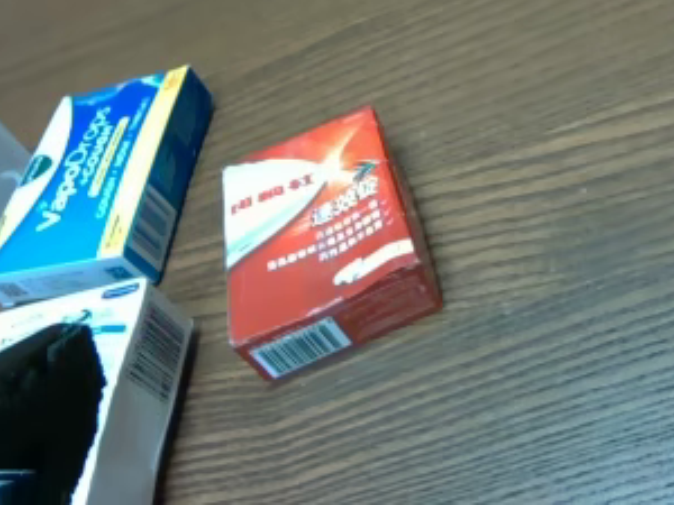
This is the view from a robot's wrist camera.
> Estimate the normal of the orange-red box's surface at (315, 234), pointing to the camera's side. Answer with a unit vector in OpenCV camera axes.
(-0.40, -0.51, -0.76)
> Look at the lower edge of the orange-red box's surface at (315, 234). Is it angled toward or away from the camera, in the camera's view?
toward
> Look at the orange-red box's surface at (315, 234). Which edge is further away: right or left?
left
